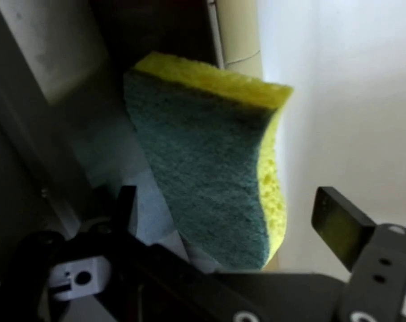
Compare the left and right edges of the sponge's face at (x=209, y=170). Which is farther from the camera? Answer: Left.
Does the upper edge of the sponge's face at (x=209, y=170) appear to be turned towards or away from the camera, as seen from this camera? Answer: Towards.
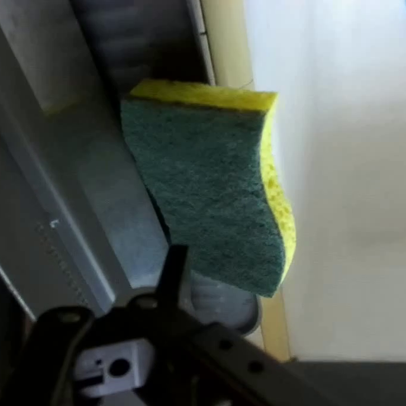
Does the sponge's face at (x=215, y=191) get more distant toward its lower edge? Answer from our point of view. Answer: Yes.
